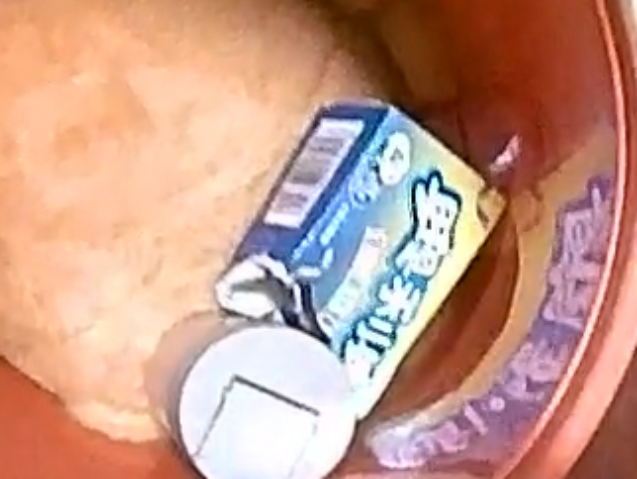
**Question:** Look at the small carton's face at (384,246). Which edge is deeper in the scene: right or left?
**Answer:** The right edge.

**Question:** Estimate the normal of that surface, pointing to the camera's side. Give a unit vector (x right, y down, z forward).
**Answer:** (0.43, 0.17, -0.89)

